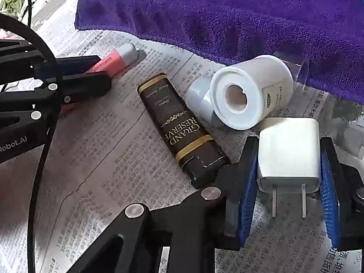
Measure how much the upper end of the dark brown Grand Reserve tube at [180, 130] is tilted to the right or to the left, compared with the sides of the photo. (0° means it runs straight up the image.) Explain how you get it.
Ends: upper [149, 78]; lower [214, 181]
Result: 32 degrees left

